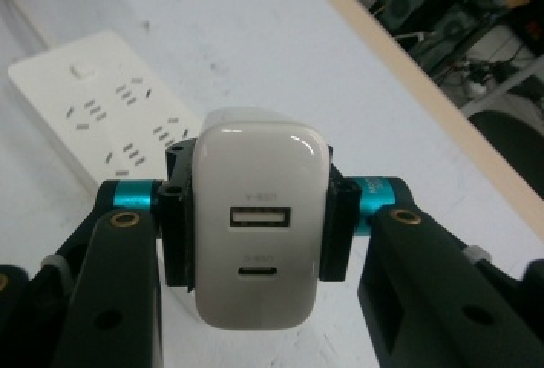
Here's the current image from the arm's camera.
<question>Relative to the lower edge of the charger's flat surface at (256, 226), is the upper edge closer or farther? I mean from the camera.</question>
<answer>closer</answer>
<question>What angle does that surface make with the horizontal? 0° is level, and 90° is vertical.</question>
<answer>43°</answer>
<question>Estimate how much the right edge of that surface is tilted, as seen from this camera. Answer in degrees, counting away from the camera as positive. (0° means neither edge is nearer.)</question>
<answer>6</answer>
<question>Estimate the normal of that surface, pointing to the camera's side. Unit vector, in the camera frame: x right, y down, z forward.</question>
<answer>[0.15, 0.23, -0.96]</answer>
